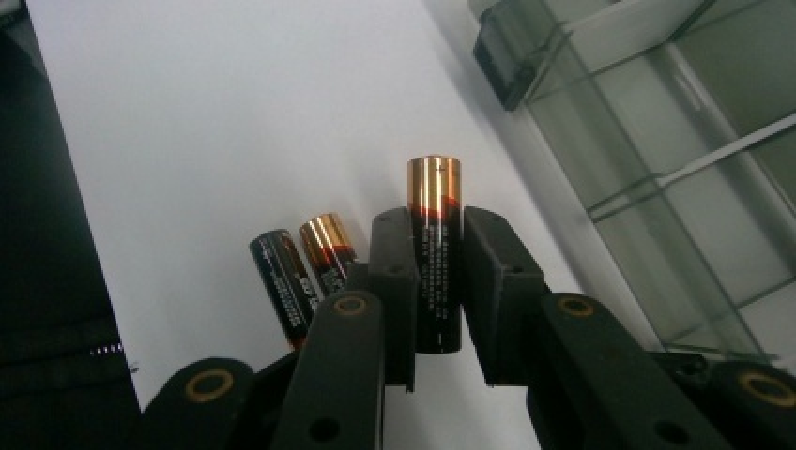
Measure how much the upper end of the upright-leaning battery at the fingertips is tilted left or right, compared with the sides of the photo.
Left by 2 degrees
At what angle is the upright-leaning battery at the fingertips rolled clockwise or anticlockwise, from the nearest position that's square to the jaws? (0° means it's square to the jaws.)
Anticlockwise by 2 degrees
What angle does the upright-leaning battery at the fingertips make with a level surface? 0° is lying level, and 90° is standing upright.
7 degrees
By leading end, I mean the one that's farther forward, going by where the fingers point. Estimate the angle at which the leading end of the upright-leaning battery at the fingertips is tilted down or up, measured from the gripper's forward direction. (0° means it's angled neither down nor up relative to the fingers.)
Up by 68 degrees
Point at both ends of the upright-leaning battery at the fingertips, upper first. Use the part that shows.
(434, 156) and (440, 353)
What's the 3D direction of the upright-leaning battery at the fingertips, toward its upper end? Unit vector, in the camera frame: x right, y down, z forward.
x=-0.02, y=-1.00, z=0.08
